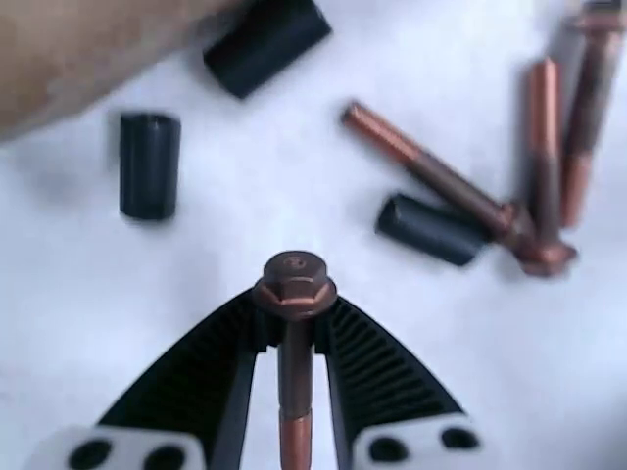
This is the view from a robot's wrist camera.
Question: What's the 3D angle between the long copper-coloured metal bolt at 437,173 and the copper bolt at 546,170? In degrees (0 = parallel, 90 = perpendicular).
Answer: 45 degrees

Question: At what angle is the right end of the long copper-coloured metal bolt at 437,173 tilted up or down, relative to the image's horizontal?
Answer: Down by 36 degrees

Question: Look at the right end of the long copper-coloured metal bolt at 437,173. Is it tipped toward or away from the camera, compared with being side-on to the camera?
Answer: Away from the camera

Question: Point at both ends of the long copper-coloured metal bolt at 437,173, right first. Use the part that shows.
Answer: 533,244 and 347,107

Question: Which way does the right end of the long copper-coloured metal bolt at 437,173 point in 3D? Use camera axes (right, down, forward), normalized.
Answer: x=0.82, y=0.54, z=0.18

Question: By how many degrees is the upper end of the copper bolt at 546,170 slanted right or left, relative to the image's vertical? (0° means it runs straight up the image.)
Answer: Left by 3 degrees

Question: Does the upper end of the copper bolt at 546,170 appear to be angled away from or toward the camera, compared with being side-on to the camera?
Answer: Toward the camera

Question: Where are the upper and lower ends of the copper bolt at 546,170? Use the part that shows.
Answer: 541,59 and 551,276

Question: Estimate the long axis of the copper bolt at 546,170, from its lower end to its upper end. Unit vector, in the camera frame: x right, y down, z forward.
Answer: x=-0.18, y=-0.95, z=-0.26

